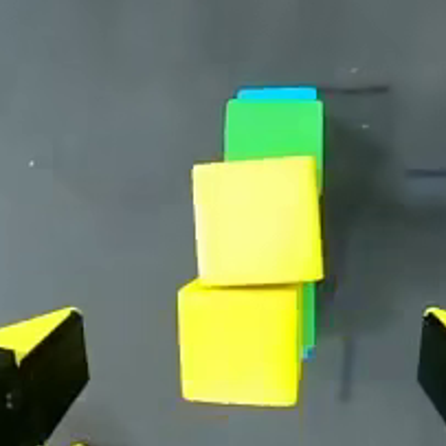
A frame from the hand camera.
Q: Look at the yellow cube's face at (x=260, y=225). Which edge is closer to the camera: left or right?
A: the right edge
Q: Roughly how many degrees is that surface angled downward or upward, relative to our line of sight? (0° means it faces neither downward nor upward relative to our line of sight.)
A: downward by 2°
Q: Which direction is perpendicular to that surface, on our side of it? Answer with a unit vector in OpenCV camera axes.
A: x=-0.23, y=0.03, z=-0.97
